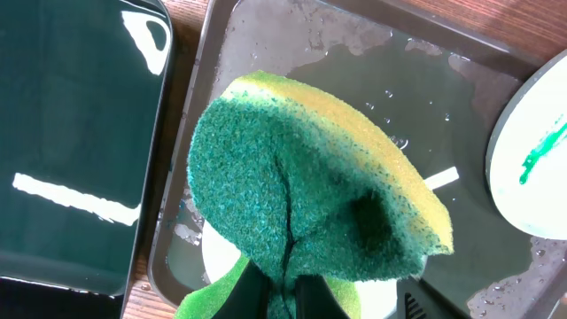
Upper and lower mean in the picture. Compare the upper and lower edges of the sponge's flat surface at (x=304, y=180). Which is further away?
the lower edge
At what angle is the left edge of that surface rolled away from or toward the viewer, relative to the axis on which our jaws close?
away from the viewer by 10 deg
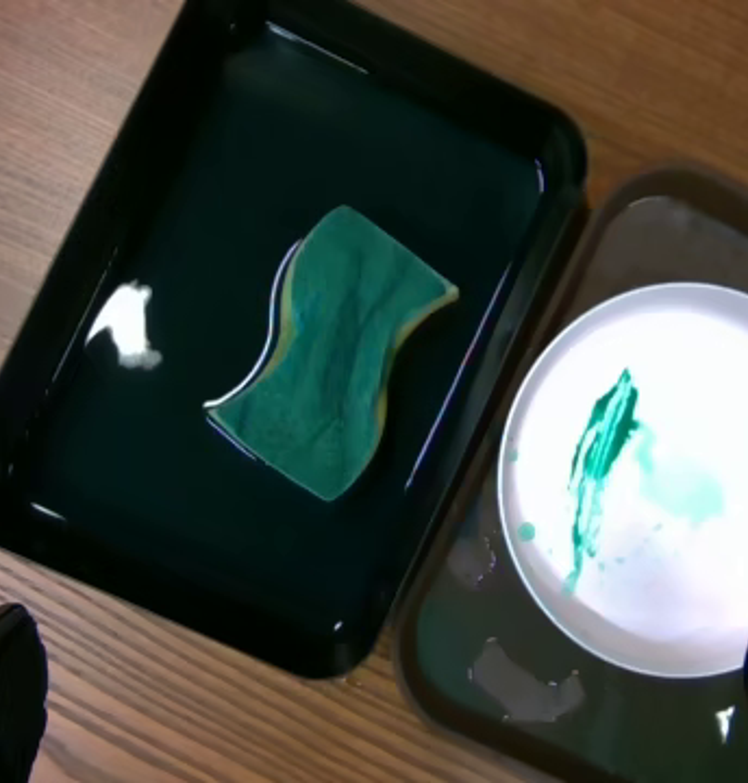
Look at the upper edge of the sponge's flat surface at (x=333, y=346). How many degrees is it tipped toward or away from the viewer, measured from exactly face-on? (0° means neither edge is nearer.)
away from the viewer by 5 deg
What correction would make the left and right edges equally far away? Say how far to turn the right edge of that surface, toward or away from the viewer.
turn it toward the viewer by 1 deg
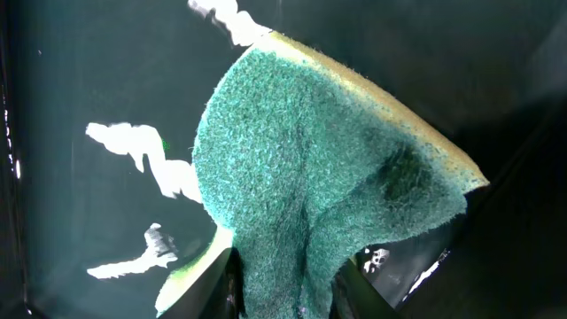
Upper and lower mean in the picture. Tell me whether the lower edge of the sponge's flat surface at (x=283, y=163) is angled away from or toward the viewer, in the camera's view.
away from the viewer
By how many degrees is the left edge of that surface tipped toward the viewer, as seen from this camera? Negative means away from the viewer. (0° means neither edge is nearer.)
-4
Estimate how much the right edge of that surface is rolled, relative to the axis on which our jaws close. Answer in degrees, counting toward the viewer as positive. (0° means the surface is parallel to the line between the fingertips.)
4
